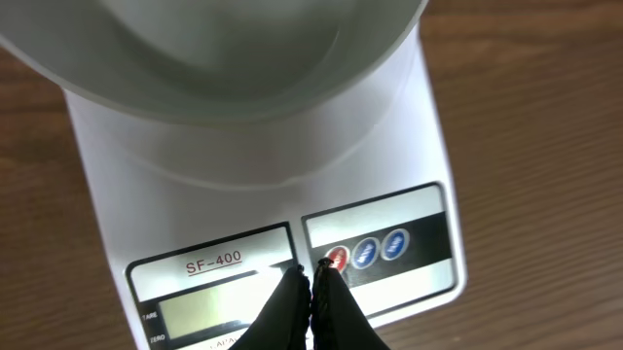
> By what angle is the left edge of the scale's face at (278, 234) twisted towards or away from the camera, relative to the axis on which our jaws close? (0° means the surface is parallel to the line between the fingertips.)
towards the camera by 10 degrees
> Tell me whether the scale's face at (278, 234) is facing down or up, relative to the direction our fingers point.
up
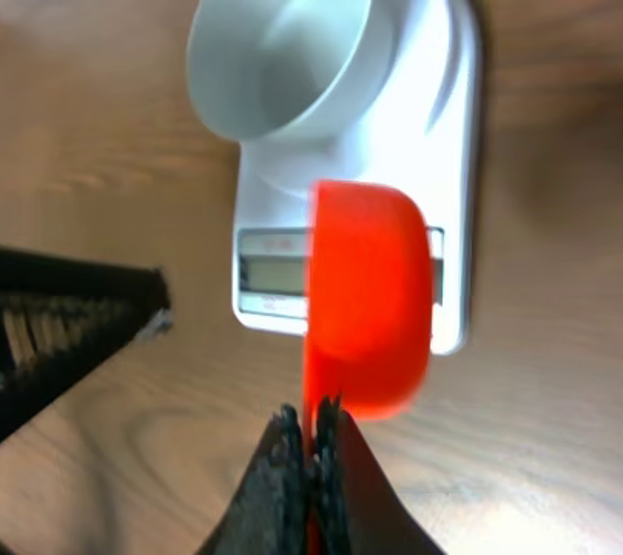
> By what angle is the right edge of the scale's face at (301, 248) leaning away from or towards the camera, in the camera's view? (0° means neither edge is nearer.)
towards the camera by 36 degrees
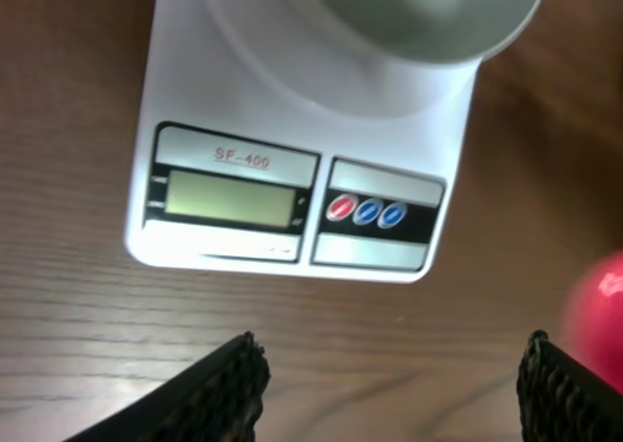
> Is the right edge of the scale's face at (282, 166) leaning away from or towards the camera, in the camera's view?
away from the camera
